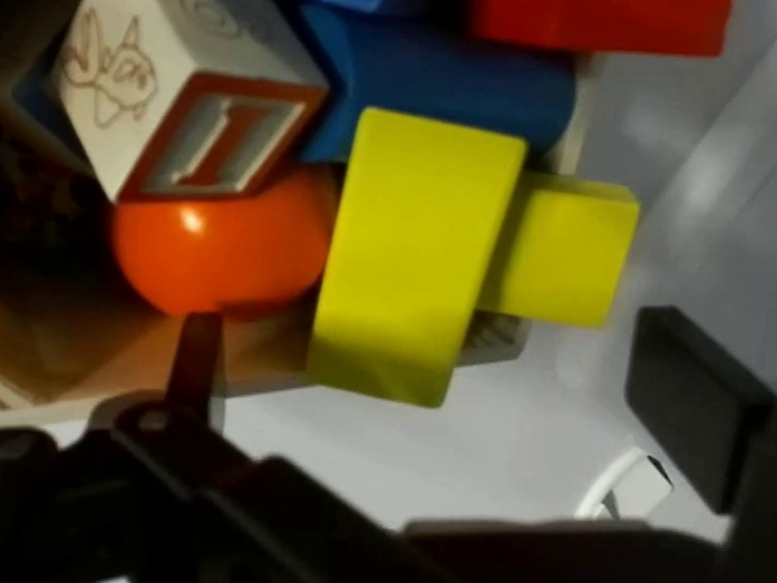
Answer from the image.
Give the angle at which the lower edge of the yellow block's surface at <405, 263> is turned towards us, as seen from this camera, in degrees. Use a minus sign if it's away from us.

-27

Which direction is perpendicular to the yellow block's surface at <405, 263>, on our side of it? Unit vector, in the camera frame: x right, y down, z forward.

(0.10, 0.48, -0.87)

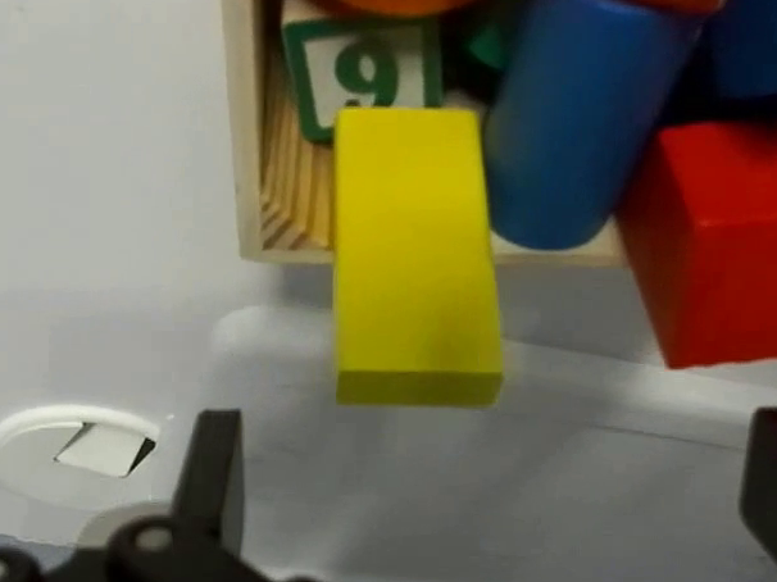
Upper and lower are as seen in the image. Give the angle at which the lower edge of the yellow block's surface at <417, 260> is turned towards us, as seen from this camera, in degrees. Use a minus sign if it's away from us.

27

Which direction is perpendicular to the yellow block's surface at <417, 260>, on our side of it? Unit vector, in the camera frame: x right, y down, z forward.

(0.02, -0.43, -0.90)

